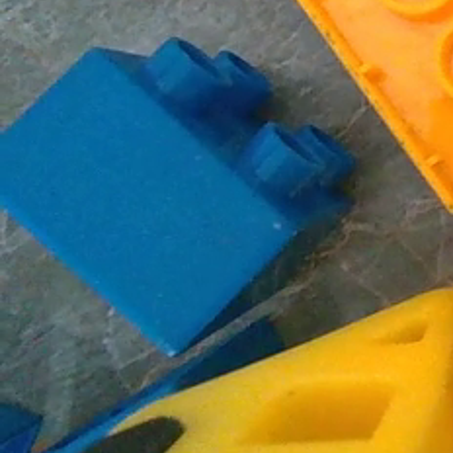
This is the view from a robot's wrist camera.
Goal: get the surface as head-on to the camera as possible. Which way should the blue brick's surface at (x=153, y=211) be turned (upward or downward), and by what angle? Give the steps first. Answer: Normal (right, down, forward): [-0.35, 0.11, -0.93]
Result: turn it upward by 5 deg
